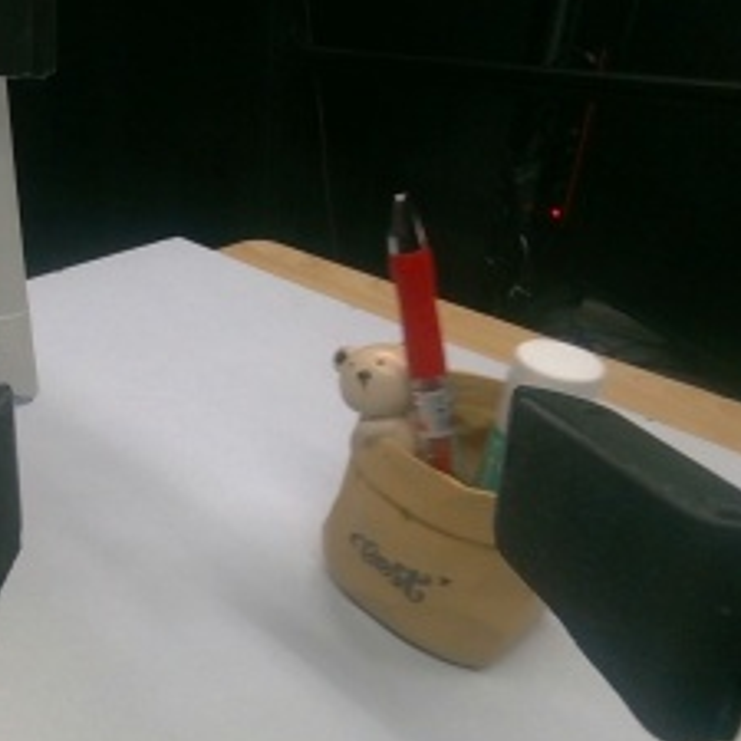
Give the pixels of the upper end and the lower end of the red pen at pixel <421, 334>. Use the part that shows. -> <401, 194> and <441, 473>
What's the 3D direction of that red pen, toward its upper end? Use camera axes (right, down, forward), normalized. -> x=-0.16, y=-0.92, z=-0.37
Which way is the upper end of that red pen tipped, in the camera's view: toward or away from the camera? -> Toward
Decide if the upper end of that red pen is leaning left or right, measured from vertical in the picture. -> Left
